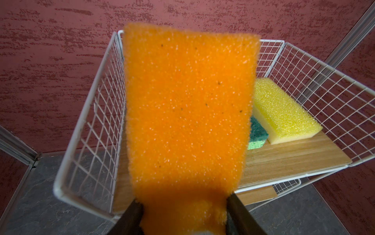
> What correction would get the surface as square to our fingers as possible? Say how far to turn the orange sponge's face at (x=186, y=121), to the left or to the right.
turn it 4° left
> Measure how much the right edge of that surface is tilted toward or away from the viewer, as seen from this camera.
5° away
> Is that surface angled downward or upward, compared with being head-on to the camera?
down
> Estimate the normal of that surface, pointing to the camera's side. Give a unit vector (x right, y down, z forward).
(0.09, 0.18, -0.98)
